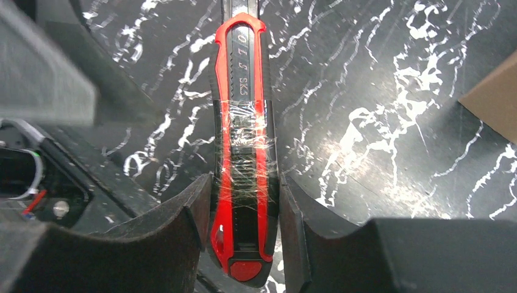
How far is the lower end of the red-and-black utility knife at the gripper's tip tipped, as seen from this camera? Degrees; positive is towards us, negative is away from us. 3
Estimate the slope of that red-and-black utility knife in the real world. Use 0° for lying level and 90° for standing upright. 9 degrees
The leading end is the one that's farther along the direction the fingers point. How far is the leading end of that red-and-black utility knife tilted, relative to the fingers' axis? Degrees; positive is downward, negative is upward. -39
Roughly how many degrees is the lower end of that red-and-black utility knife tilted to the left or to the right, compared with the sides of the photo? 0 degrees
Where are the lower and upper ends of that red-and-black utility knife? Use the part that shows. (245, 287) and (243, 0)
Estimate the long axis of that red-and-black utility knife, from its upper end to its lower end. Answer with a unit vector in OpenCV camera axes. [0.01, 1.00, -0.03]
